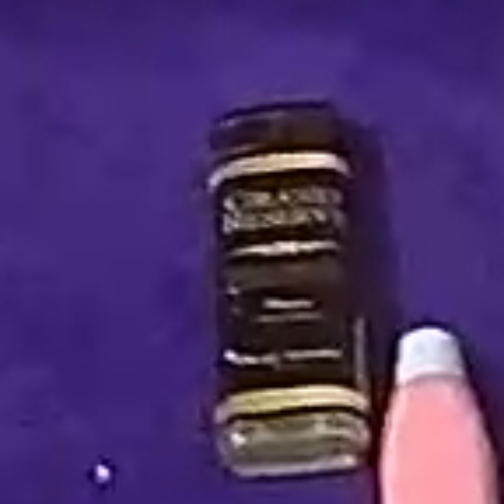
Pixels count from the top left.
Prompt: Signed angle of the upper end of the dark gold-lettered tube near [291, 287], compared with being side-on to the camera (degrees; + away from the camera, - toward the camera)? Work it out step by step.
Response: Ends: upper [288, 103]; lower [296, 472]
Axis, lower to upper (right, down, forward): (0.00, -0.68, 0.73)
Result: 47

